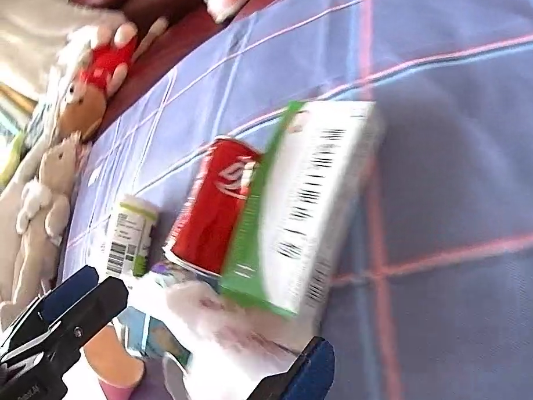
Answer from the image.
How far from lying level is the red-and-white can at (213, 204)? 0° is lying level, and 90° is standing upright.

2°

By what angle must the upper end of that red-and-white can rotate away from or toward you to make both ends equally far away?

turn it toward me by 5°

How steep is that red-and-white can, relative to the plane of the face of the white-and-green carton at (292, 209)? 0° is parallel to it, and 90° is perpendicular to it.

3°

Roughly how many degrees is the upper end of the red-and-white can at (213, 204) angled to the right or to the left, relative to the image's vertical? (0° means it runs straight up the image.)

to the right by 22°

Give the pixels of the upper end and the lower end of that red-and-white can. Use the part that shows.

(241, 141) and (190, 268)

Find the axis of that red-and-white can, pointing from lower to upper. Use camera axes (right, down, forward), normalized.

(0.38, -0.91, 0.16)

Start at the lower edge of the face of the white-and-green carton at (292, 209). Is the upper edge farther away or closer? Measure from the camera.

farther away

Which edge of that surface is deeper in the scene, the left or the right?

the left edge

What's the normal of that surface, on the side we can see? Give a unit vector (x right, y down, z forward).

(-0.61, -0.42, -0.68)

